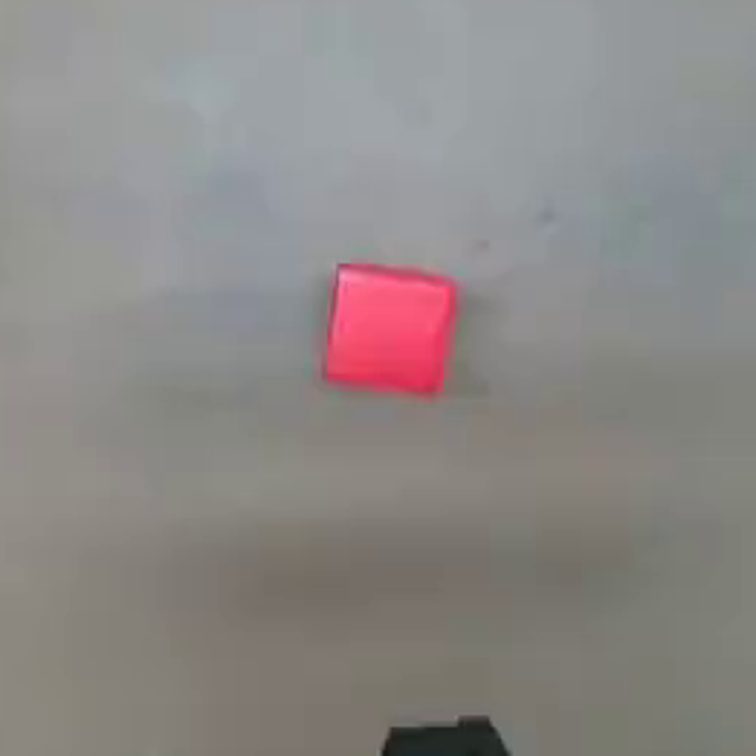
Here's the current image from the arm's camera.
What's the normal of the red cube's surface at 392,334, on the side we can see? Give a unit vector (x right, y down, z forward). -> x=-0.03, y=0.24, z=-0.97
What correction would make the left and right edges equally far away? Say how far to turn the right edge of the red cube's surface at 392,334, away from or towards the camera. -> turn it 1 deg away from the camera
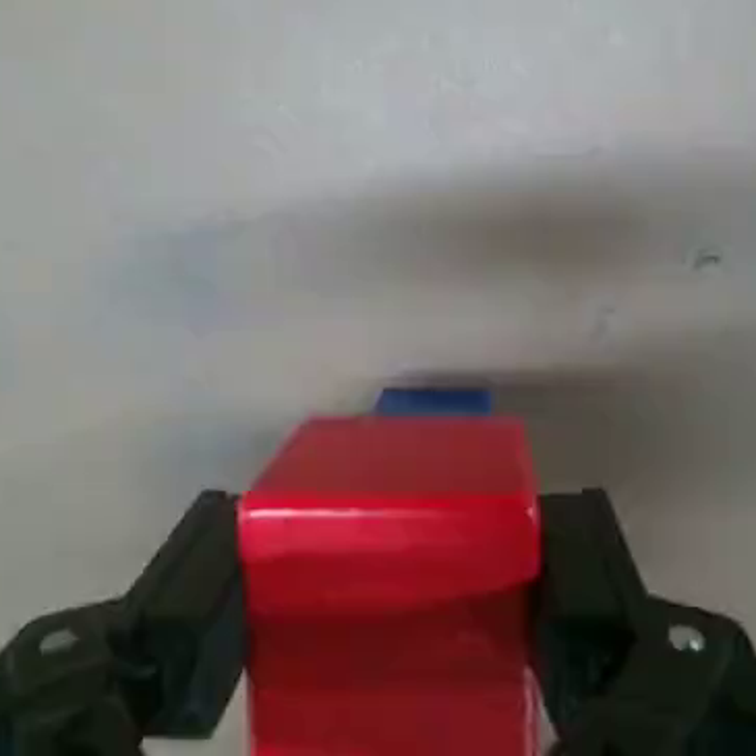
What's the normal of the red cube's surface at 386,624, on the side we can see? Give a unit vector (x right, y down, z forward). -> x=-0.14, y=0.26, z=-0.95
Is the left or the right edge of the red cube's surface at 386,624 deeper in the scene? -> left
